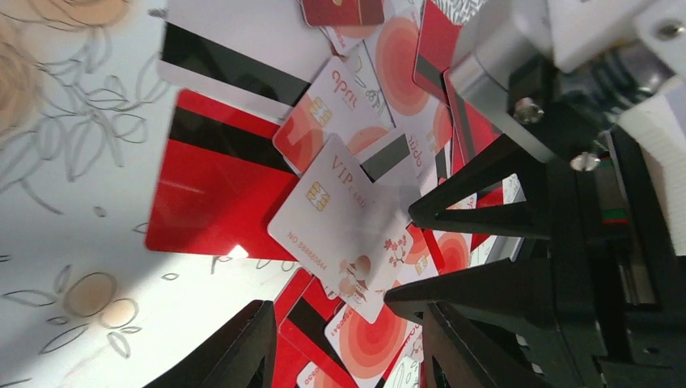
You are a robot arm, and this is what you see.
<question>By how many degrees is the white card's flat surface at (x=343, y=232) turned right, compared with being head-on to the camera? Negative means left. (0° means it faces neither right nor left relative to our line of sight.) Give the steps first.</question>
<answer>Normal (right, down, forward): [0.69, 0.05, -0.73]
Result: 44</answer>
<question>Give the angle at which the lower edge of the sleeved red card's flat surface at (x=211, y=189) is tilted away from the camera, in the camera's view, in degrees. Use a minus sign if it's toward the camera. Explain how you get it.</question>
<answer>Normal (right, down, forward): [0.69, 0.06, -0.72]
Result: 3</answer>
